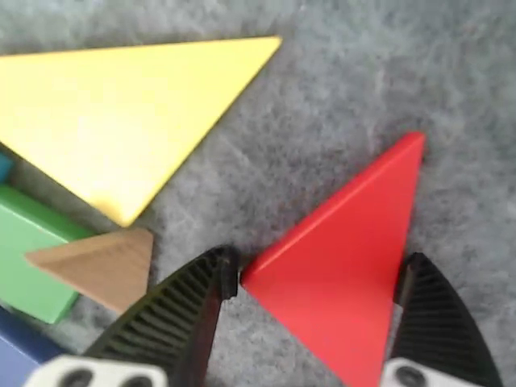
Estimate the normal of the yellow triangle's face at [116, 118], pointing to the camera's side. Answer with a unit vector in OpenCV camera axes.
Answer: [0.01, 0.31, -0.95]
